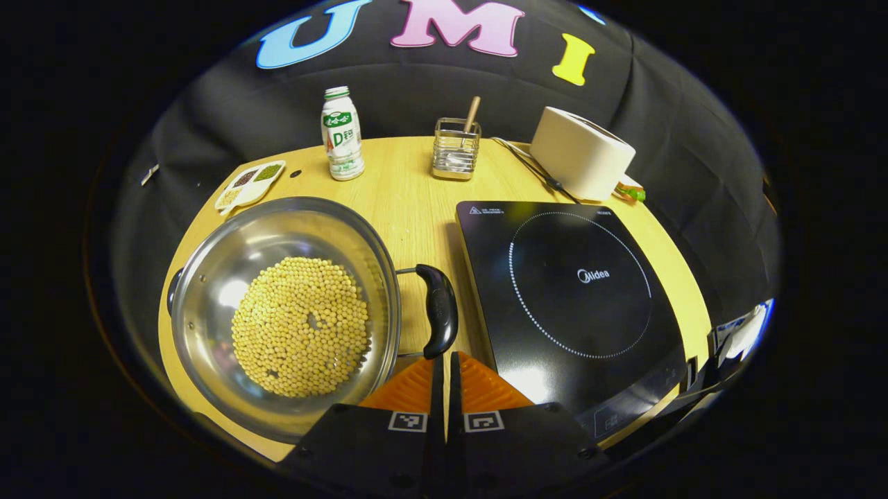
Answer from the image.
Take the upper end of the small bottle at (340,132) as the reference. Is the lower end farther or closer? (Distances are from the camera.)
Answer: farther
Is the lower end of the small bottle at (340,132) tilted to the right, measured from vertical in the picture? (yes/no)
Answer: yes
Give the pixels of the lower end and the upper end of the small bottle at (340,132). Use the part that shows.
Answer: (349,179) and (335,87)
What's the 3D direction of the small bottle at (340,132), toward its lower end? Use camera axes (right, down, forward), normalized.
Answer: x=-0.04, y=0.68, z=0.73
